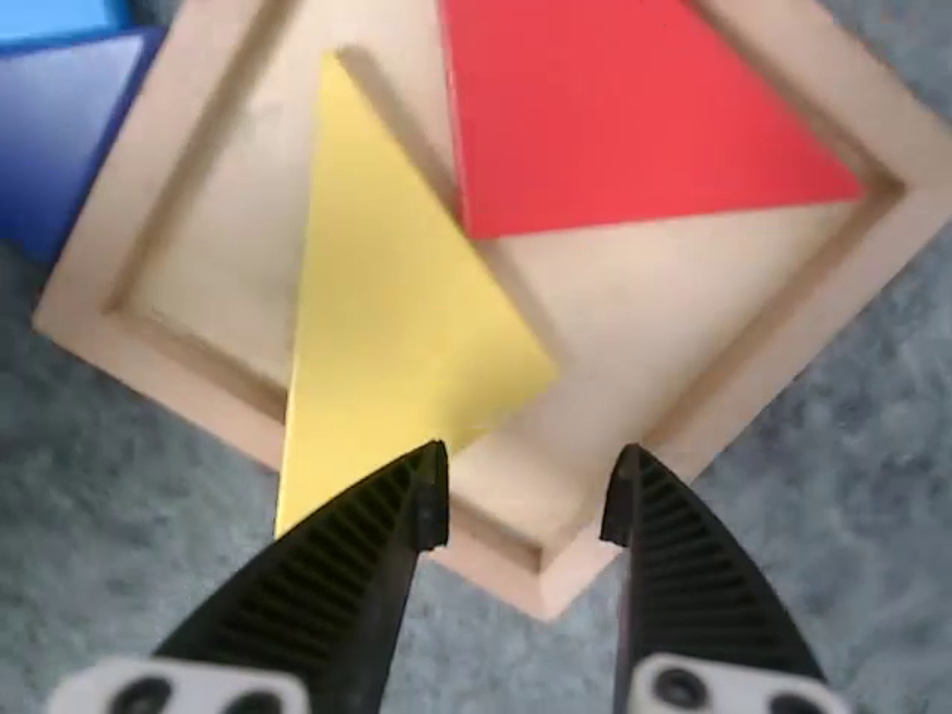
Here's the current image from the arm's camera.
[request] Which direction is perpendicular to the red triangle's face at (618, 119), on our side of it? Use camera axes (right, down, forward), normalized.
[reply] x=0.00, y=0.36, z=-0.93
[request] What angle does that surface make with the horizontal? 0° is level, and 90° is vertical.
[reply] 3 degrees
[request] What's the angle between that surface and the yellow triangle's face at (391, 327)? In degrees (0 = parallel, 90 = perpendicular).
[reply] 2 degrees
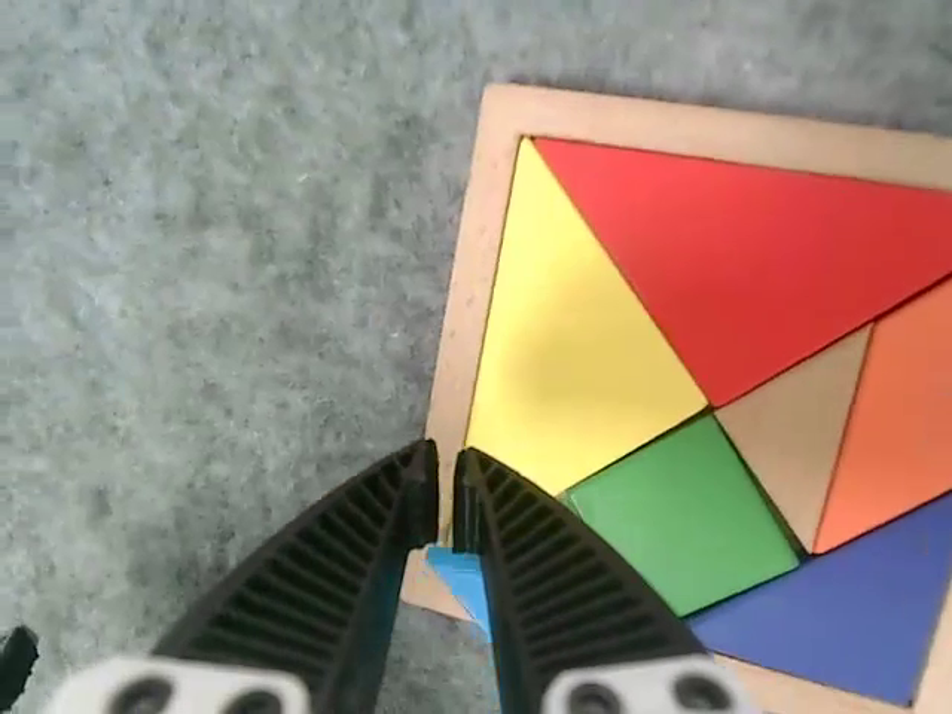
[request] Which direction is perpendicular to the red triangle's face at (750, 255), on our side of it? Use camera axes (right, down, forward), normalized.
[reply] x=-0.30, y=0.10, z=-0.95
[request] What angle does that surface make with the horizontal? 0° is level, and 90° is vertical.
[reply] 1 degree
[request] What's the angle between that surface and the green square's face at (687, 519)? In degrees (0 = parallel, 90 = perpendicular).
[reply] 1 degree
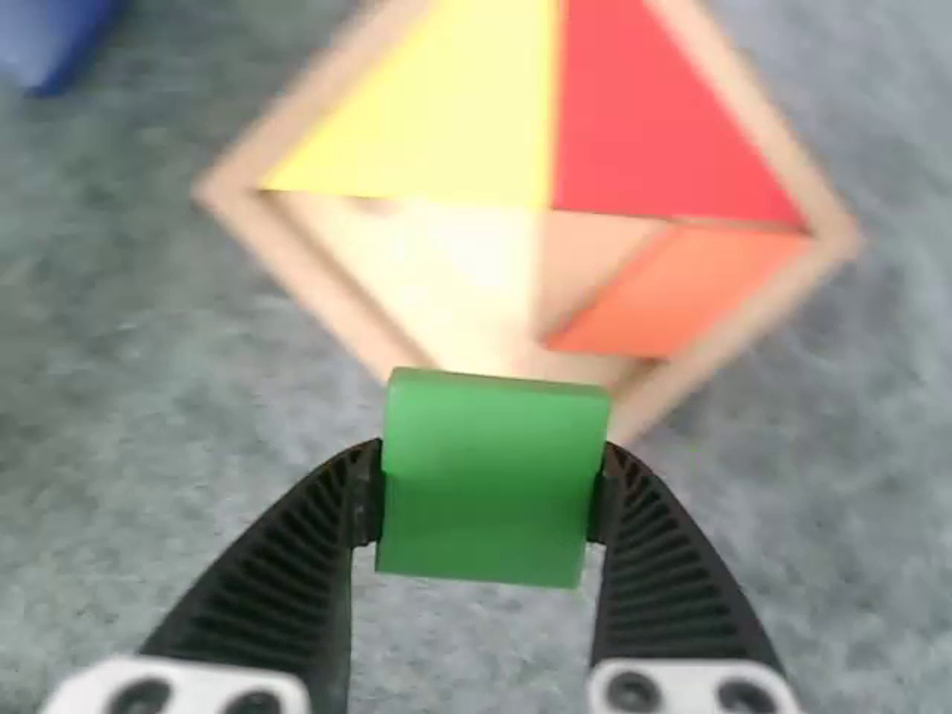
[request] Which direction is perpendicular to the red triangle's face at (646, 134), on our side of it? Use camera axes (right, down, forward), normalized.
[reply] x=0.04, y=0.26, z=-0.96
